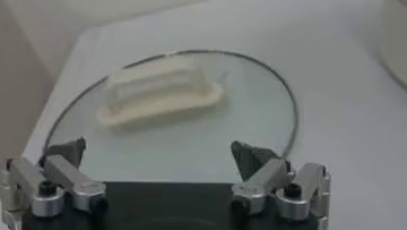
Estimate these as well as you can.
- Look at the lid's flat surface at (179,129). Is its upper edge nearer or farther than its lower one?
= farther
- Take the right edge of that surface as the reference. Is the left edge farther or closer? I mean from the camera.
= farther
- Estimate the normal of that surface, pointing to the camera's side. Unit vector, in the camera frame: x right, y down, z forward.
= [-0.19, -0.76, -0.62]
